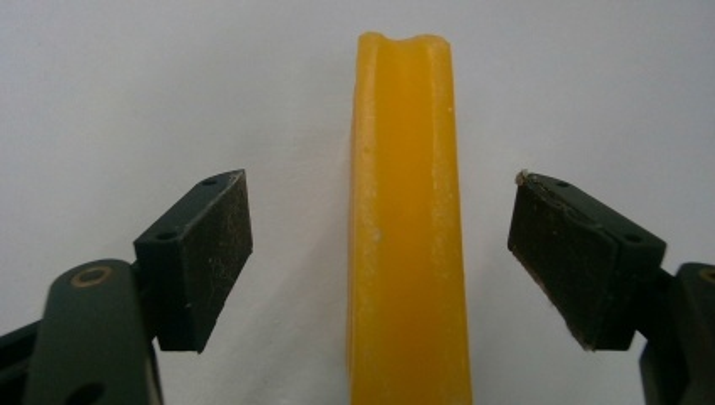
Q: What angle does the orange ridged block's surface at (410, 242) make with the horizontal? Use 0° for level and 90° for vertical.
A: 2°.
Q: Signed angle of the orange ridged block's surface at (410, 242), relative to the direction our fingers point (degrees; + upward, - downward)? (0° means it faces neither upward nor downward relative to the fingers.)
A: 33
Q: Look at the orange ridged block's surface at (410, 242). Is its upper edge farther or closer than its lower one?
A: Farther.
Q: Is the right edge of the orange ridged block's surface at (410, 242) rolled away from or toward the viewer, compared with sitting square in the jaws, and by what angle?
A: 2° away.
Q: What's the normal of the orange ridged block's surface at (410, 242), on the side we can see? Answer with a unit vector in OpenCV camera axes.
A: (0.03, -0.27, -0.96)
